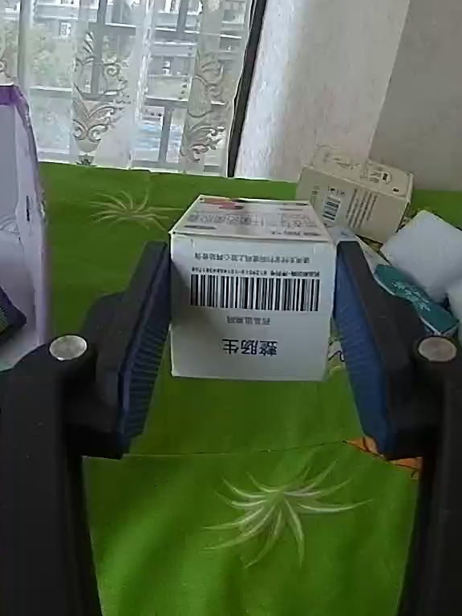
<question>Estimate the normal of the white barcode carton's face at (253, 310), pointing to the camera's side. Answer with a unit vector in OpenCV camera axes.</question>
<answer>x=-0.05, y=0.40, z=-0.92</answer>
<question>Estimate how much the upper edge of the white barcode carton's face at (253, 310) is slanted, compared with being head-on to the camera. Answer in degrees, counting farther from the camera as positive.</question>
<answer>-24</answer>
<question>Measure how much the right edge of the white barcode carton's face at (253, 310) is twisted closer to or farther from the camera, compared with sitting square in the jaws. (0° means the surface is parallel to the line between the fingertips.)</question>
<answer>1 degree closer to the camera.</answer>
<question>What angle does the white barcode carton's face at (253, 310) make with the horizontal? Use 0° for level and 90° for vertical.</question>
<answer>69 degrees.</answer>
